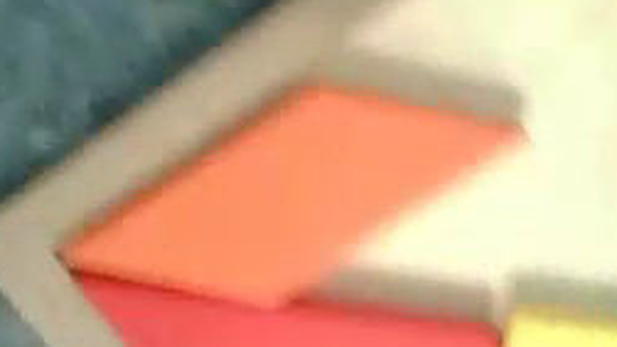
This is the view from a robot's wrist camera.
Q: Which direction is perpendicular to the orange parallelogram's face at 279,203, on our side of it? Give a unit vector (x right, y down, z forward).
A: x=0.05, y=0.17, z=-0.98
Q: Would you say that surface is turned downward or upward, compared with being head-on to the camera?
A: down
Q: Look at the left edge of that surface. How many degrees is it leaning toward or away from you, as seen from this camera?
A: 1 deg toward
